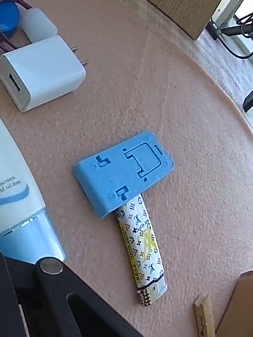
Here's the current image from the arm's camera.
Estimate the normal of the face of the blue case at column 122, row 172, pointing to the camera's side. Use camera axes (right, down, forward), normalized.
[0.52, -0.46, -0.72]
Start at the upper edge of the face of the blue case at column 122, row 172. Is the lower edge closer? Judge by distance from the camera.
yes
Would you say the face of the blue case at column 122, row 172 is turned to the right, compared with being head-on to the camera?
yes
